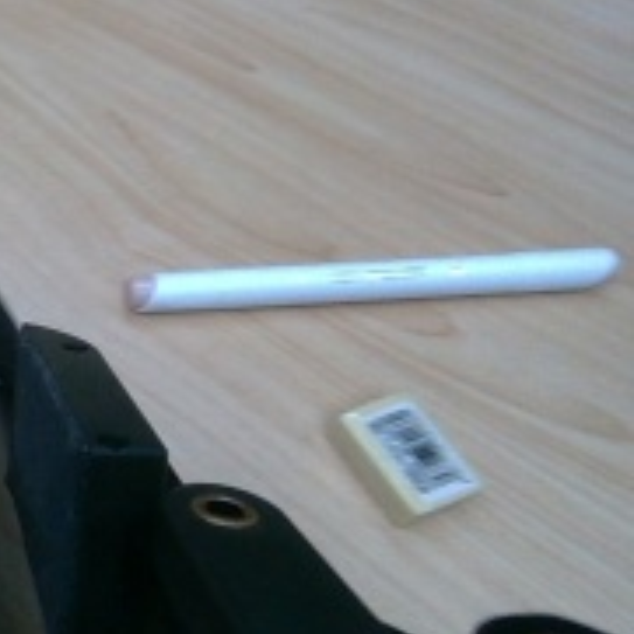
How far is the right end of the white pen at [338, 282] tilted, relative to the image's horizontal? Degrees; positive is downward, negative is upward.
-3

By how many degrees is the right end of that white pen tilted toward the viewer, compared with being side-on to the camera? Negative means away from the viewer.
-28

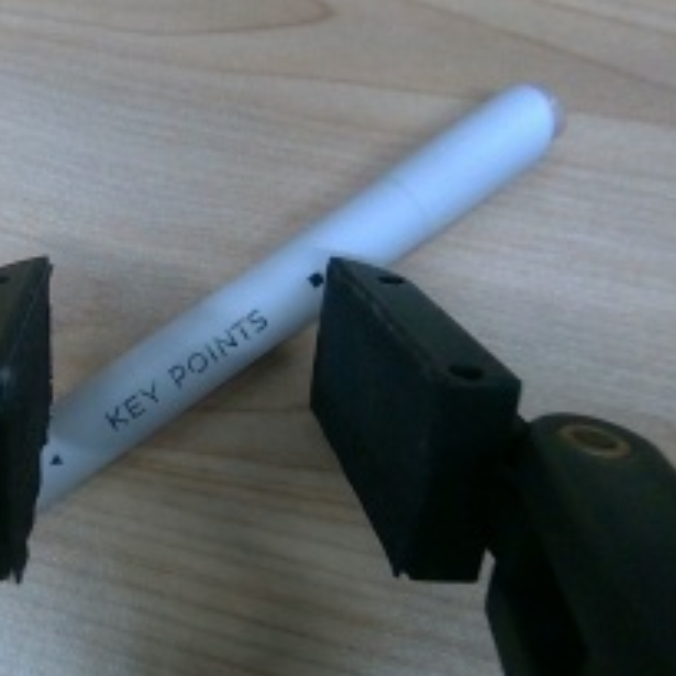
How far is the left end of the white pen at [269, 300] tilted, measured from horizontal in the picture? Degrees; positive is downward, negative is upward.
36

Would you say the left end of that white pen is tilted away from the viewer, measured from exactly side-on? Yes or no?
no

